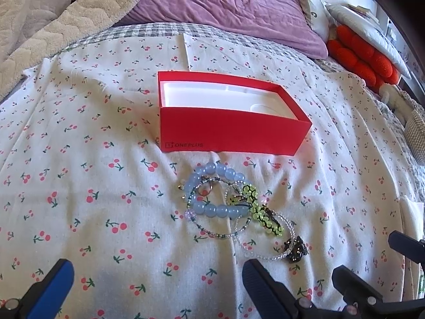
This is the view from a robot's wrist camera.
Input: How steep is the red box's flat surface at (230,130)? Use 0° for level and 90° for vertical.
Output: 87 deg.
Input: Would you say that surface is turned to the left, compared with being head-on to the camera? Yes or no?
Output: No.
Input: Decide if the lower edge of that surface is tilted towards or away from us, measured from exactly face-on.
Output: Away.
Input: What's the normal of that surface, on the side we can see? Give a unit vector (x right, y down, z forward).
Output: x=0.18, y=0.73, z=-0.66
